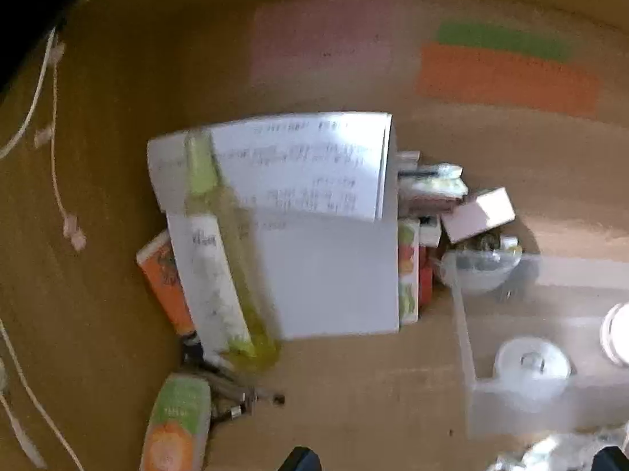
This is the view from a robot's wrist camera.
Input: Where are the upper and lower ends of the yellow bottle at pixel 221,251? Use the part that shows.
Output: 198,129 and 261,370
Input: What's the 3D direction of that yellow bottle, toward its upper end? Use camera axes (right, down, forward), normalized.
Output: (-0.15, -0.92, -0.36)
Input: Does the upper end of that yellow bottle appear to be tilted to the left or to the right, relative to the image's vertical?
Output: to the left
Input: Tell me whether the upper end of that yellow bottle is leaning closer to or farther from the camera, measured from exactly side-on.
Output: closer to the camera
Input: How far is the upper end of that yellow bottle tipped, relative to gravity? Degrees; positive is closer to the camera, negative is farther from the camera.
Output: -4
